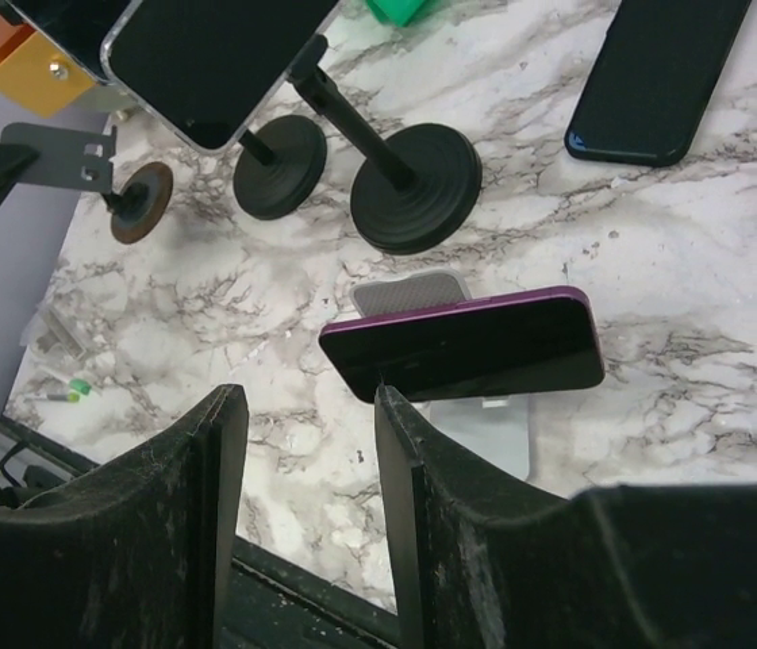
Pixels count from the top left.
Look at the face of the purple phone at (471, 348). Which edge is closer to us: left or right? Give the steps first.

Normal (right, down, forward): (-0.21, 0.71, -0.68)
Result: Right

